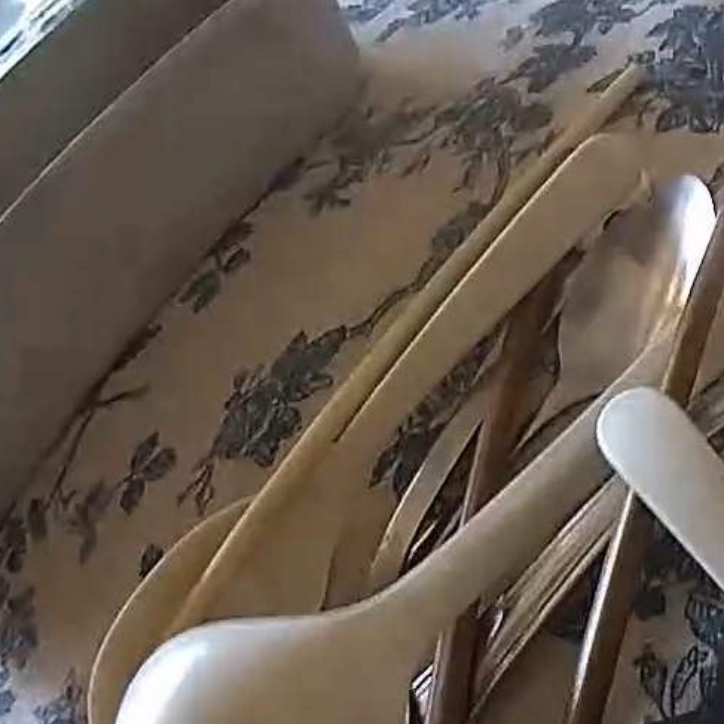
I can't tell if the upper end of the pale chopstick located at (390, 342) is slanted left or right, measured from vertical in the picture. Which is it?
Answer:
Right.
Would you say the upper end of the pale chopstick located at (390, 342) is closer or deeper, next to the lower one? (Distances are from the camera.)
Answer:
Deeper.
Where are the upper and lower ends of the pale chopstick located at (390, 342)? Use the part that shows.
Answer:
(640, 69) and (179, 643)
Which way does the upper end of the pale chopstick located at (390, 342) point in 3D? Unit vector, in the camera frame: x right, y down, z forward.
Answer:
(0.58, -0.69, 0.43)
